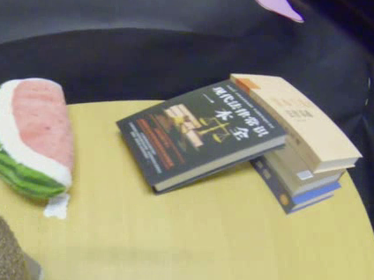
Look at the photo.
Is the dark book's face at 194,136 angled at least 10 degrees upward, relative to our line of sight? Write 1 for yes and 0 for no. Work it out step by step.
Normal (right, down, forward): [-0.19, -0.51, -0.84]
Result: 1
